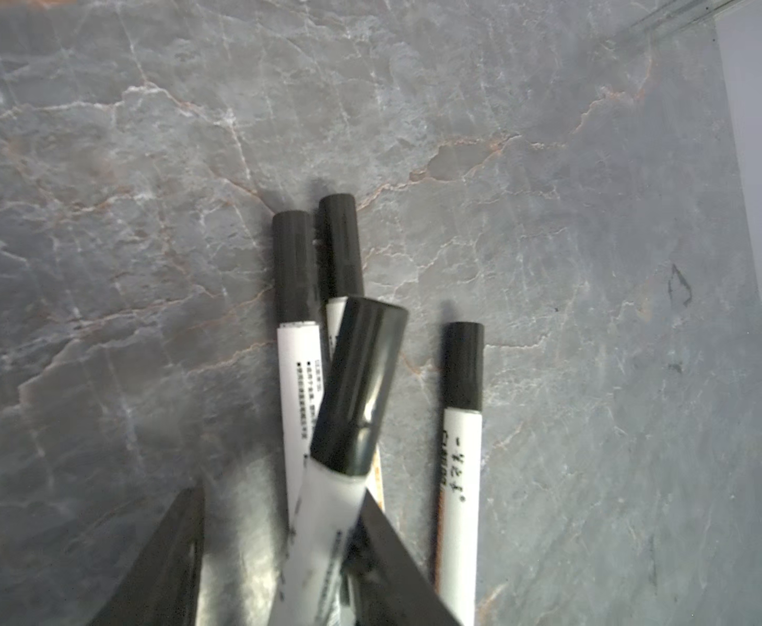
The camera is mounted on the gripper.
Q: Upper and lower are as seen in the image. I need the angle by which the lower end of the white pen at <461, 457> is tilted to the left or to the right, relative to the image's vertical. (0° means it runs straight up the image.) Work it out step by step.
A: Ends: lower <452, 621>; upper <467, 322>
Result: To the left by 3 degrees.
